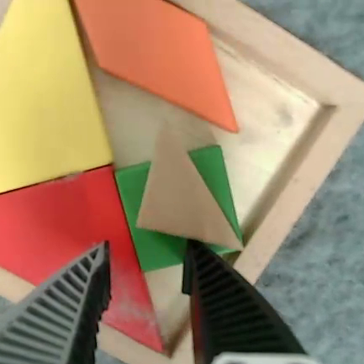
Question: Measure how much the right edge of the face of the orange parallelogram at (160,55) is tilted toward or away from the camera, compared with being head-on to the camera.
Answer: away by 1 degree

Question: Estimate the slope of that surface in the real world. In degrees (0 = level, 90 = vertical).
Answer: 3 degrees

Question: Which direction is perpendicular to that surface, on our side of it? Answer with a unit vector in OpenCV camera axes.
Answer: x=0.07, y=0.16, z=-0.98

